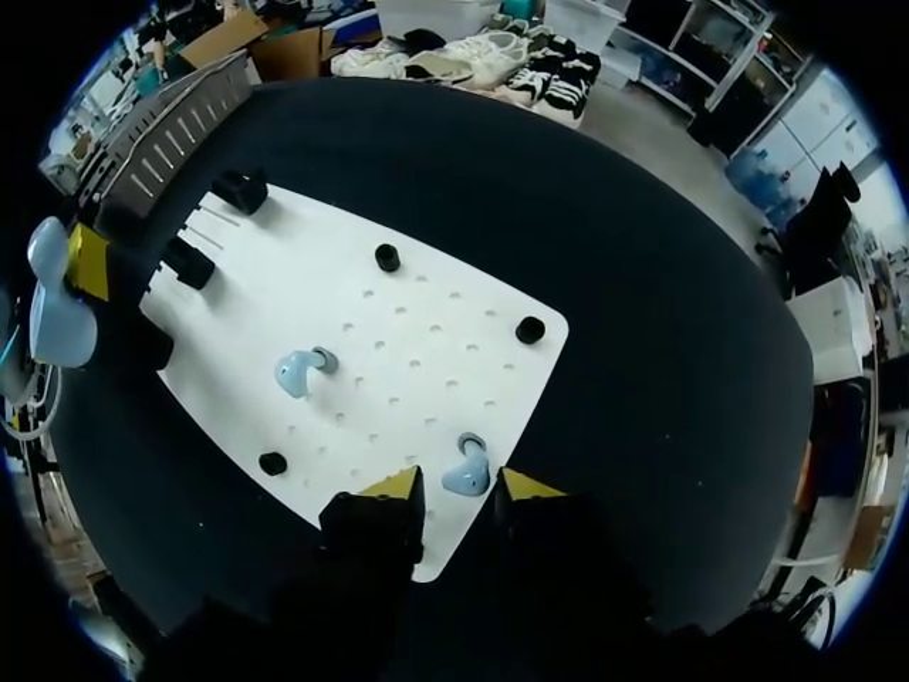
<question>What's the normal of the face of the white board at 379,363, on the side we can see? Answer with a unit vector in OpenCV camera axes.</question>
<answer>(0.03, -0.24, -0.97)</answer>
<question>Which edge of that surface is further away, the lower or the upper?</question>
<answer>upper</answer>
